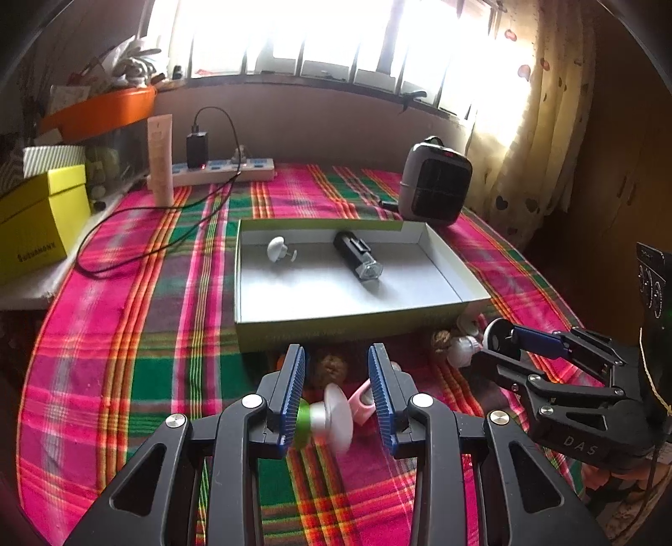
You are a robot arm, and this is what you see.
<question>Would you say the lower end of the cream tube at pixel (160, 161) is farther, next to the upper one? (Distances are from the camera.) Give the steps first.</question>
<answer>Ends: lower (163, 207); upper (161, 115)
Axis, upper to lower (right, down, forward): [-0.18, 0.82, 0.55]
Result: yes</answer>
